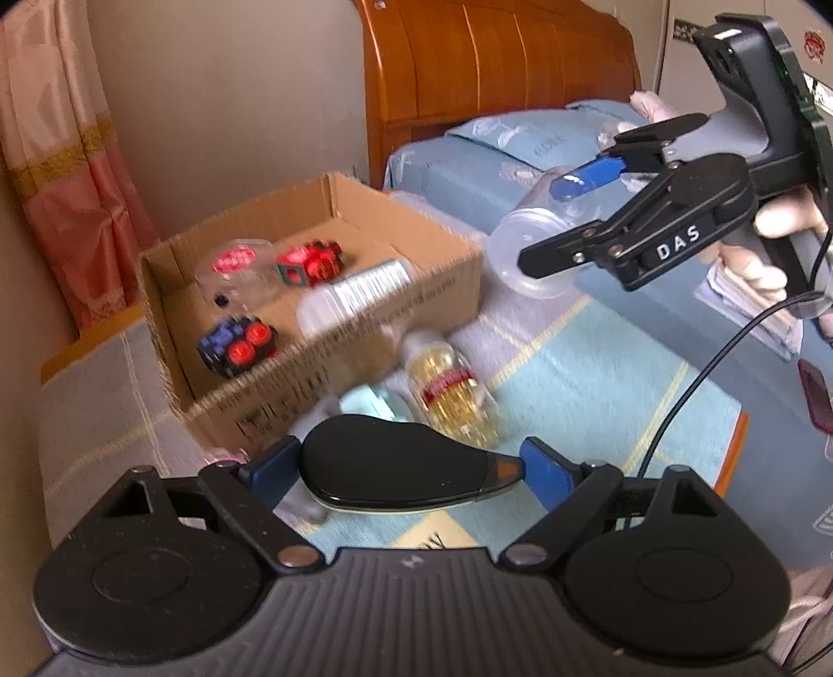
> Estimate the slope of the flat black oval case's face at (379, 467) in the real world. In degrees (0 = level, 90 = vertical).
1 degree
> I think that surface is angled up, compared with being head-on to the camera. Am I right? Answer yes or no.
yes
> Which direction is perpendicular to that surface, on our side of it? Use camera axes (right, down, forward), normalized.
(0.01, -0.72, -0.69)
